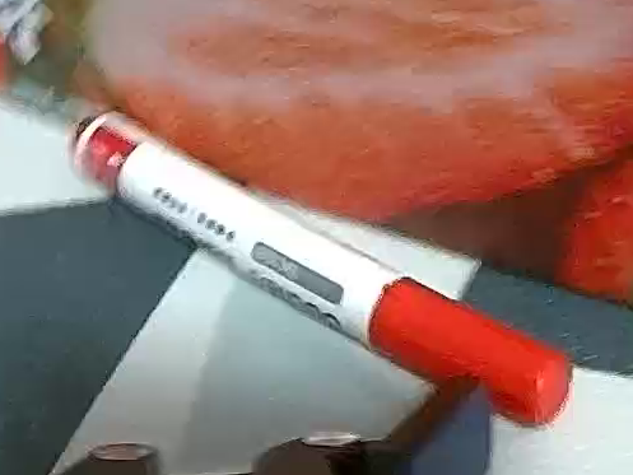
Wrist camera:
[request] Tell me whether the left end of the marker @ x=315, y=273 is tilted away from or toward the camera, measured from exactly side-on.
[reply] Away.
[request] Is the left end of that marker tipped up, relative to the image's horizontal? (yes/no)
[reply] Yes.
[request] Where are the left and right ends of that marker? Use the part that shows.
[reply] x=77, y=130 and x=564, y=403
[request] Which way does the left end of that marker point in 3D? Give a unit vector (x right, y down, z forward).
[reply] [-0.73, -0.38, 0.58]
